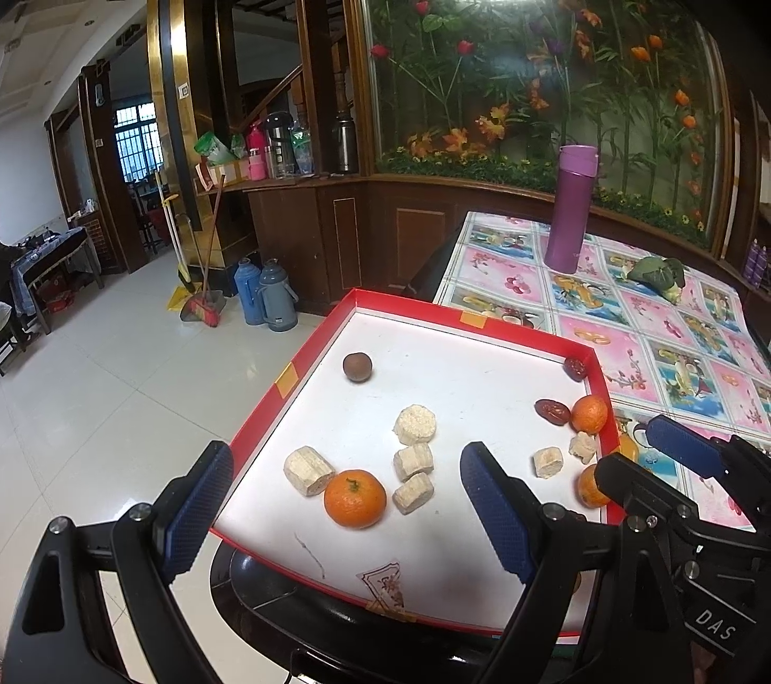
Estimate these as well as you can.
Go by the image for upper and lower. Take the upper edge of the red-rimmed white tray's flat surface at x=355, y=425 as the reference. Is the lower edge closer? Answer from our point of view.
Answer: Yes
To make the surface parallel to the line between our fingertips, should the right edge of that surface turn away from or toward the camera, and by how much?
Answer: Turn it 3° away from the camera
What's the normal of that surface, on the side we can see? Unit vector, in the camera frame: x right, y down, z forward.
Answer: x=0.04, y=-0.78, z=-0.62
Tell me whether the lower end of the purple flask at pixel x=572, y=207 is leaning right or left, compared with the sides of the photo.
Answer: Left
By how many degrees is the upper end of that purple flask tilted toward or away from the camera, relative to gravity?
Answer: 1° toward the camera
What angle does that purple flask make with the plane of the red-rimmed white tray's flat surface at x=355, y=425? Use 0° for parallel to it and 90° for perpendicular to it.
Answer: 88°
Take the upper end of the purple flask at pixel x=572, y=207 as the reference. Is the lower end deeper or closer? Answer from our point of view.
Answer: Deeper
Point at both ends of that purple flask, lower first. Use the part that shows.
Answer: x=558, y=271 and x=580, y=142
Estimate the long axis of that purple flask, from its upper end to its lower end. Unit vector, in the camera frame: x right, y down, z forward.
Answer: x=-0.02, y=0.79, z=0.62
